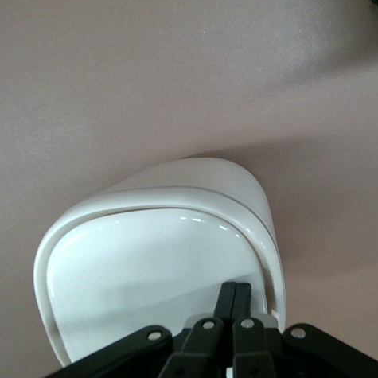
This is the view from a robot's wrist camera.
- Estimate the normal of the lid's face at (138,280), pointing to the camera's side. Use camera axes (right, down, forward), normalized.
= (-0.22, 0.32, -0.92)
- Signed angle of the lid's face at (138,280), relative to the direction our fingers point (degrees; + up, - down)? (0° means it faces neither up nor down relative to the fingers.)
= -11
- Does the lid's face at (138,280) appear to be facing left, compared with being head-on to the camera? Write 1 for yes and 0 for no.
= 1
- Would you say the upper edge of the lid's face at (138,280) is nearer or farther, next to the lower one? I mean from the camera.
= nearer
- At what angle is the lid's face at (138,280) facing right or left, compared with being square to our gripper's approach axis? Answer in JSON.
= {"direction": "left", "degrees": 1}
